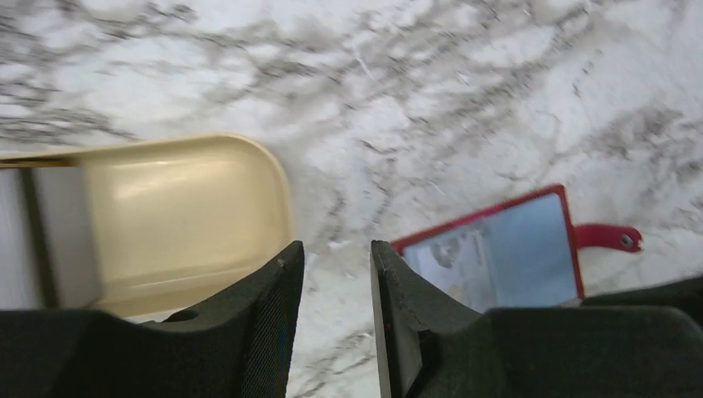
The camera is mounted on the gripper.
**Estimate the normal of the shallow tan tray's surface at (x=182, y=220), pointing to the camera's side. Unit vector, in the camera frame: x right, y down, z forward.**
[0.18, 0.09, -0.98]

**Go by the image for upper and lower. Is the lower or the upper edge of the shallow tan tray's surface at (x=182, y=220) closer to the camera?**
upper

